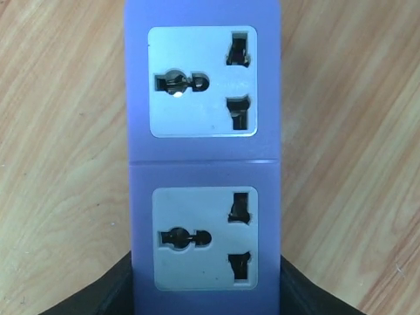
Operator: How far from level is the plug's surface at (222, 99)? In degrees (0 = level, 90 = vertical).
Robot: 1 degree
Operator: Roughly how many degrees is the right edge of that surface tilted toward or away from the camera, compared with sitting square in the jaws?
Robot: 1 degree away from the camera
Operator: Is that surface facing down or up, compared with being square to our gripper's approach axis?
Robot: up
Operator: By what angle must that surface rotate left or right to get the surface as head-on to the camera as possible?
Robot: turn it 2 degrees left
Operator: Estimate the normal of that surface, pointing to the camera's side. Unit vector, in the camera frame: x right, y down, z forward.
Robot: (-0.01, -0.06, -1.00)
